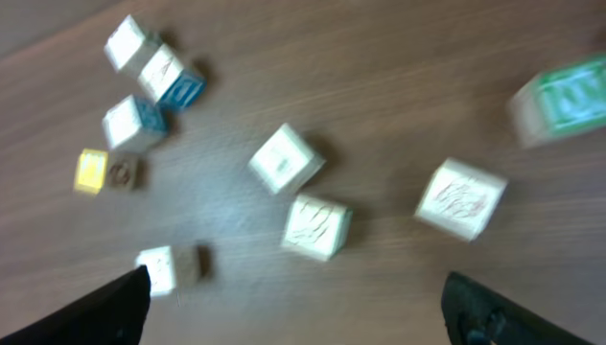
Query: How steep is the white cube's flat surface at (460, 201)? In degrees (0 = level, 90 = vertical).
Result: 3 degrees.
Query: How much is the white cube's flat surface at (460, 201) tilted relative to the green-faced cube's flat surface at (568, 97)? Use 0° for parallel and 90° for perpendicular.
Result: 2 degrees.
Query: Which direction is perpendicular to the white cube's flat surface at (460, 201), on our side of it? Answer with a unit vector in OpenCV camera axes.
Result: [-0.32, -0.03, -0.95]
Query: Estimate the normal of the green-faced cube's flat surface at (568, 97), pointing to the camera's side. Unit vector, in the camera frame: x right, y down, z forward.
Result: [-0.29, -0.04, -0.96]
